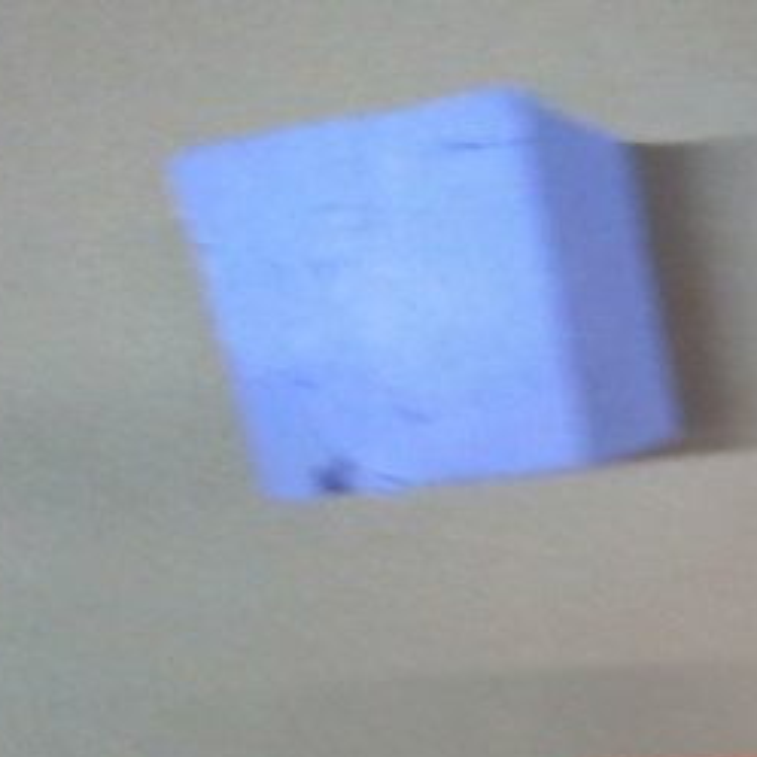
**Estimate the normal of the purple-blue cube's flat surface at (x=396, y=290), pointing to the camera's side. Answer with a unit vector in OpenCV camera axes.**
x=-0.47, y=0.07, z=-0.88

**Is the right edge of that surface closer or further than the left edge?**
closer

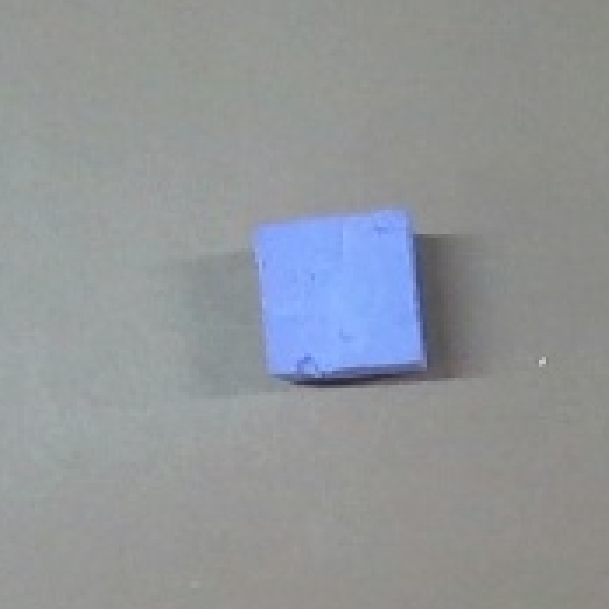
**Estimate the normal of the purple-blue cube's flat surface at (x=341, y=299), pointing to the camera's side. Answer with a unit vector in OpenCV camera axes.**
x=-0.12, y=-0.09, z=-0.99

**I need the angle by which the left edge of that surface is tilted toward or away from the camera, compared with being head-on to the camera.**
away from the camera by 6°

